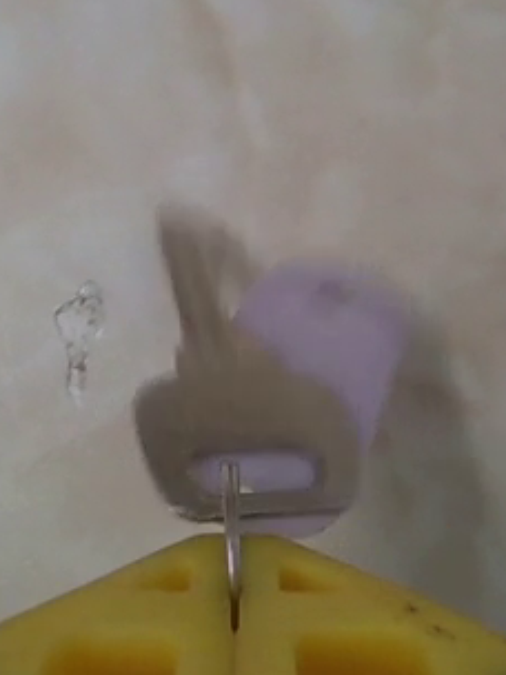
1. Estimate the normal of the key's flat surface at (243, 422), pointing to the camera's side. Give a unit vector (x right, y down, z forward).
[0.01, 0.14, -0.99]
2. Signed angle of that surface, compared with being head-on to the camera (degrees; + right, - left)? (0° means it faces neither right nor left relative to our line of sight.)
0
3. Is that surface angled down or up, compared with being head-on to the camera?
Down.
